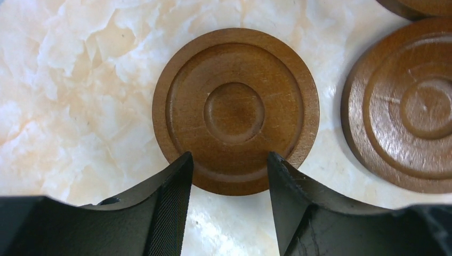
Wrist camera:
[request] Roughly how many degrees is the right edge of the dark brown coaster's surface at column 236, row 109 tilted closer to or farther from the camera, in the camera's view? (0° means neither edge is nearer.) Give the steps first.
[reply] Normal (right, down, forward): [-0.09, 0.06, -0.99]
Result: 3° closer.
